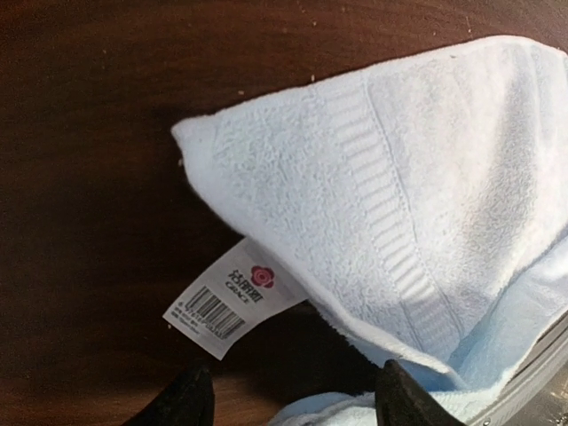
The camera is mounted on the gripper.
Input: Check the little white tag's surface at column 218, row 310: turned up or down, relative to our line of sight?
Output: Down
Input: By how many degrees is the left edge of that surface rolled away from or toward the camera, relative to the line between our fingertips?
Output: 18 deg toward the camera
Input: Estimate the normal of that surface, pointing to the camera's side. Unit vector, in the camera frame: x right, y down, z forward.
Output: x=0.28, y=0.14, z=-0.95
